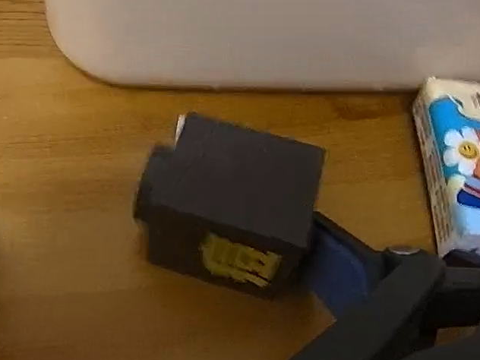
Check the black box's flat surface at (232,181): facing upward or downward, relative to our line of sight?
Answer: up
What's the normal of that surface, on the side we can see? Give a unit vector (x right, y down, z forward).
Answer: [0.12, -0.58, -0.81]
